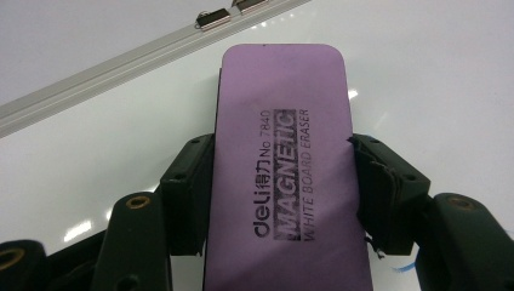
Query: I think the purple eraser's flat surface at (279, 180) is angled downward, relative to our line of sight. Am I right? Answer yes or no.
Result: No.
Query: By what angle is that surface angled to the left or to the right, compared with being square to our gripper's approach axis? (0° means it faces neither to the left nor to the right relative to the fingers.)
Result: Left by 2°.
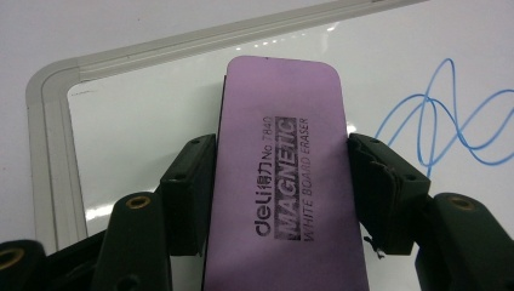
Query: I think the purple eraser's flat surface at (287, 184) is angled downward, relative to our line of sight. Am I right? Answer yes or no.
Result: No.
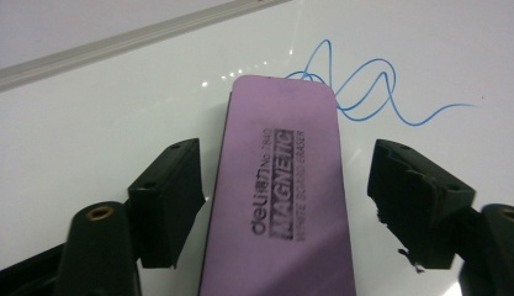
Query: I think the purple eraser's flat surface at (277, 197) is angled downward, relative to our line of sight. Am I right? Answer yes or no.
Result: No.
